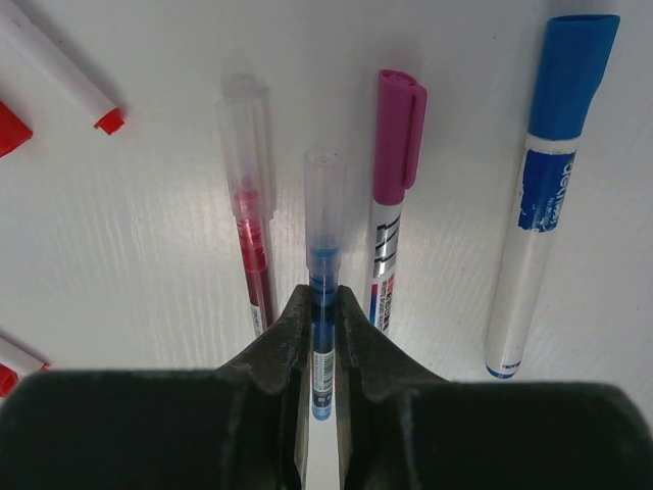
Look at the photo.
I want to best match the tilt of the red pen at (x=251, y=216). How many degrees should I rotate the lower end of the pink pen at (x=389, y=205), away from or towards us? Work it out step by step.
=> Ends: lower (x=374, y=331); upper (x=405, y=70)
Axis, upper to lower (right, down, forward): [-0.01, 0.81, 0.59]
Other ends: lower (x=265, y=334); upper (x=238, y=91)
Other axis, upper to lower: [0.01, 0.88, 0.48]
Result: Turn it towards us by 7 degrees
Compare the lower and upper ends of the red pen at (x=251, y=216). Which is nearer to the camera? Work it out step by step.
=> Ends: upper (x=238, y=91); lower (x=265, y=334)
Axis, lower to upper (right, down, forward): [-0.01, -0.88, -0.48]
Result: Upper
